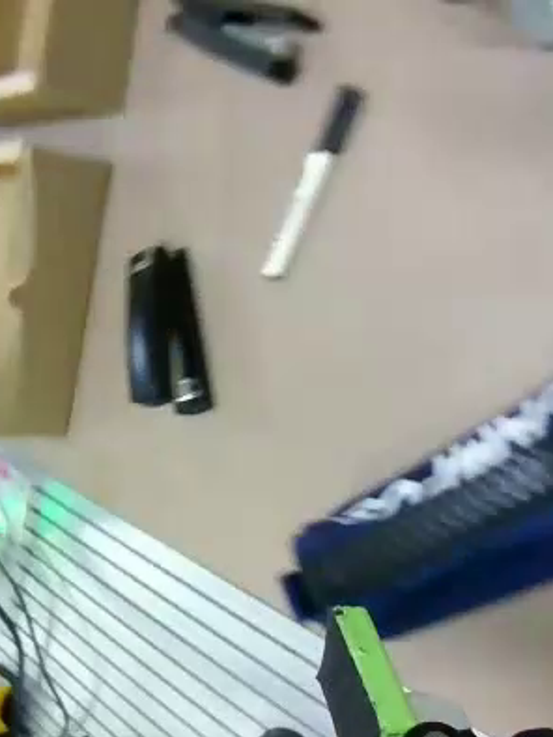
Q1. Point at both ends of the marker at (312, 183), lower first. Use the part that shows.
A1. (268, 278) and (354, 87)

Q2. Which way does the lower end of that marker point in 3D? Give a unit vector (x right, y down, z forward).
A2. [-0.44, 0.86, 0.26]

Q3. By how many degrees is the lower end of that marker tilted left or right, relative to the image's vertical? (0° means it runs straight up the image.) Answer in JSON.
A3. {"direction": "left", "degrees": 24}

